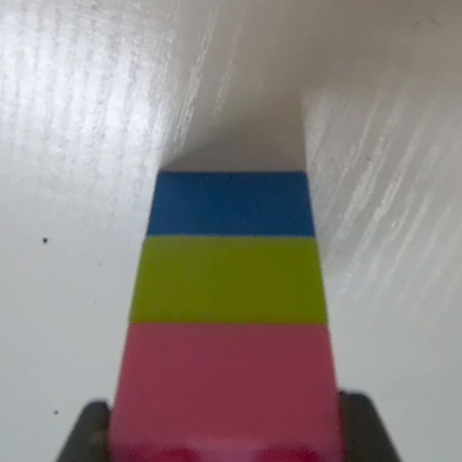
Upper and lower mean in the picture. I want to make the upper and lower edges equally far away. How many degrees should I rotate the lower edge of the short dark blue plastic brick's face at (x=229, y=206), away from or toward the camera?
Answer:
Turn it 59 degrees away from the camera
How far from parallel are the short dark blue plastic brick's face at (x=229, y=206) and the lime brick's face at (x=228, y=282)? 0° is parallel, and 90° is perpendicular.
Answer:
6 degrees
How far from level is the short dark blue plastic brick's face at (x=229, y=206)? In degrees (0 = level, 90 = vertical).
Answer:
84 degrees
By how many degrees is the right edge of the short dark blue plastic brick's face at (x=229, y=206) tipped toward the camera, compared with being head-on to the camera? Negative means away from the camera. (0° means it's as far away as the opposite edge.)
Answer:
-3
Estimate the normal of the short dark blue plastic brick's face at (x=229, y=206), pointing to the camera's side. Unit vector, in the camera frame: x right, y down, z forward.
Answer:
(0.03, -0.84, -0.54)
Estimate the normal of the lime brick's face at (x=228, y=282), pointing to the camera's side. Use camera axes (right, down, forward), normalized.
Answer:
(0.04, -0.78, -0.62)
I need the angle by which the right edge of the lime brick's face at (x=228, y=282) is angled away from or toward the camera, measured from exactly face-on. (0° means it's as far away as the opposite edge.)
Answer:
3 degrees away
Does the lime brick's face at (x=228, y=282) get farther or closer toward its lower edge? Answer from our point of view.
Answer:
Closer
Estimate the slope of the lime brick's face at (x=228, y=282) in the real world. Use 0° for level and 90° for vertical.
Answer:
90 degrees
